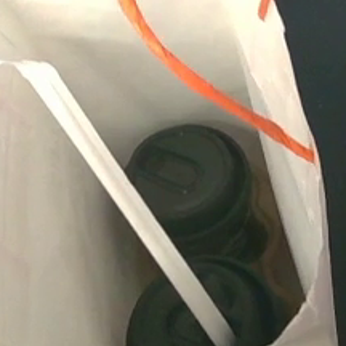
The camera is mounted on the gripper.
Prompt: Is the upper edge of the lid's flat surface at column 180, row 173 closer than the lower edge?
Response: no

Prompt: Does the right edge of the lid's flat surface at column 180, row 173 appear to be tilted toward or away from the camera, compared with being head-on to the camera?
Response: toward the camera

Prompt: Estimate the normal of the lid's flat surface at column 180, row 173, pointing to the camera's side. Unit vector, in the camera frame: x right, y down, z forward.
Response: (-0.36, -0.48, -0.80)

